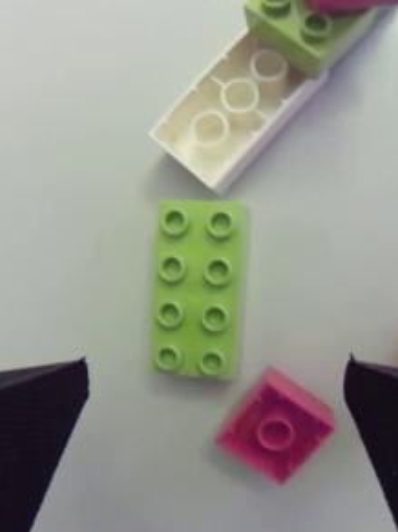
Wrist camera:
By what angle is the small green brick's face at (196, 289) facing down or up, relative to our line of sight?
down by 4 degrees
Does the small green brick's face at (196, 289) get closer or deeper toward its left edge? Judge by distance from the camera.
deeper
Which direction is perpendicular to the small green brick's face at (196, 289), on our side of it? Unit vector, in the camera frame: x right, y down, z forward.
(-0.20, 0.02, -0.98)
